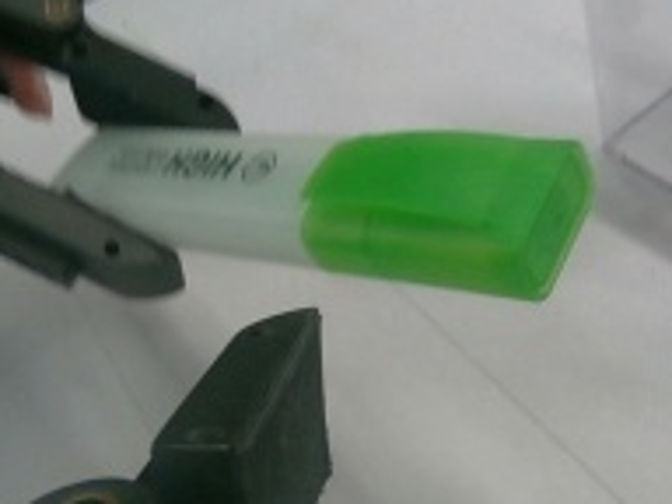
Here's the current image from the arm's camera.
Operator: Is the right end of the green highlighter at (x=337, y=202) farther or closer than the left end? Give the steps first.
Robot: Ends: right (x=587, y=226); left (x=61, y=176)
Axis, left to right (right, down, forward): x=0.73, y=0.10, z=-0.67
Result: Closer
